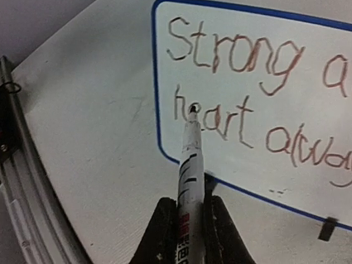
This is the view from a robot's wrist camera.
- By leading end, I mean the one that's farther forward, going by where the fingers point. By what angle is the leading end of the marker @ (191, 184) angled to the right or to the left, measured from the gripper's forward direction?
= right by 2 degrees
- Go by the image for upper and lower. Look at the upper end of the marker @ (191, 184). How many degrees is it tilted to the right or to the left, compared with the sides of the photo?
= right by 2 degrees
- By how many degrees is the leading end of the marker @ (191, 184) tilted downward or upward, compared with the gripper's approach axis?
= down by 5 degrees
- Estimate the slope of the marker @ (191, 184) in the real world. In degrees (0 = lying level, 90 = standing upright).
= 30 degrees
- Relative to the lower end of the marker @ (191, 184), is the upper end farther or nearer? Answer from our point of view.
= farther
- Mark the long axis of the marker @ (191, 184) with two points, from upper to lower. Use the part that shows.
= (193, 105) and (189, 263)
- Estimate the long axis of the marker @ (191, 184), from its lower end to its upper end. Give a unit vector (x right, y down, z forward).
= [0.07, -0.57, 0.82]
